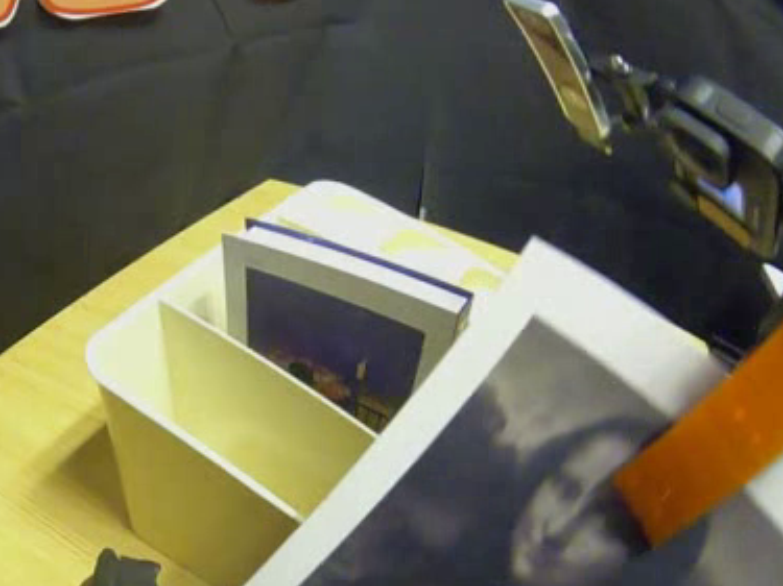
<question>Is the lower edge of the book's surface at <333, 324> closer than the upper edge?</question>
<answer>Nope</answer>
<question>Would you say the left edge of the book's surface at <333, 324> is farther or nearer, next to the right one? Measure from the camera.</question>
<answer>Farther</answer>
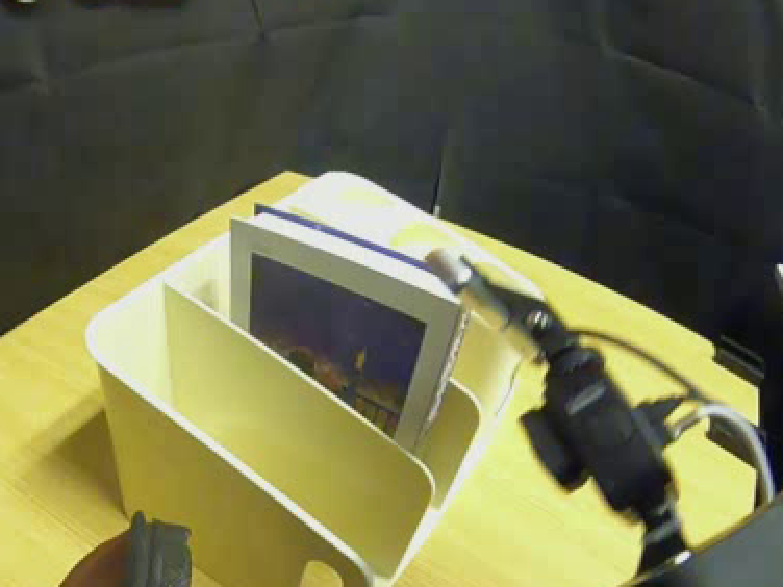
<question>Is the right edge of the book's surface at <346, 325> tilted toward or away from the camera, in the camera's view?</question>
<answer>Toward the camera</answer>
